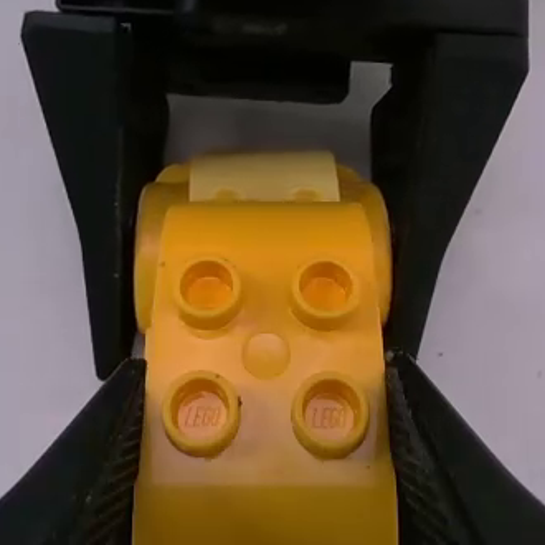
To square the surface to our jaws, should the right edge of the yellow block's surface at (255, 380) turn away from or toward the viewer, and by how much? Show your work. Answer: Normal (right, down, forward): [0.01, -0.37, -0.93]
Line between the fingertips: [1.00, -0.01, 0.01]
Result: 0°
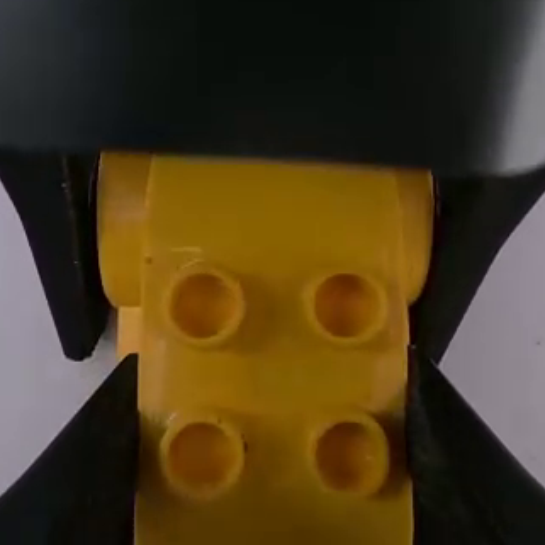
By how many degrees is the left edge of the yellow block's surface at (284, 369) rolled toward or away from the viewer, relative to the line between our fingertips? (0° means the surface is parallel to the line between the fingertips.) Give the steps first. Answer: Normal (right, down, forward): [0.05, -0.05, -1.00]
Line between the fingertips: [1.00, -0.01, 0.00]
Result: toward by 3°
